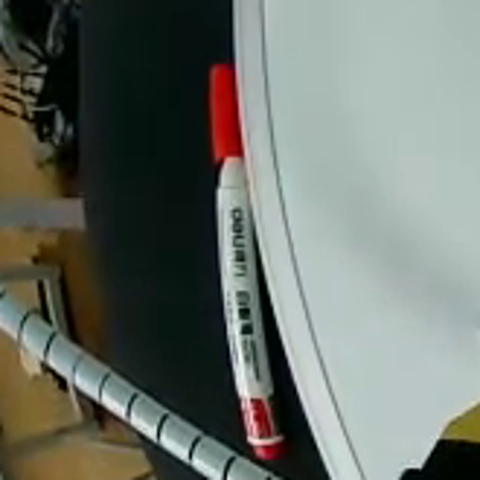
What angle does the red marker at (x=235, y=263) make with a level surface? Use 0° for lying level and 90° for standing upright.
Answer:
0°
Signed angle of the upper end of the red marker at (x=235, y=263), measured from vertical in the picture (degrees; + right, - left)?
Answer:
-6
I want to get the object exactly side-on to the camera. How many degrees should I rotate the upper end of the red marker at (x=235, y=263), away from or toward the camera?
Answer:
turn it away from the camera by 4°
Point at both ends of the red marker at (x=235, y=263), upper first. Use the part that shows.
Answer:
(x=230, y=62) and (x=273, y=460)
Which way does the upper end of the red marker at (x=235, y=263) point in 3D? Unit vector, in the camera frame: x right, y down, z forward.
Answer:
(-0.06, -1.00, -0.03)
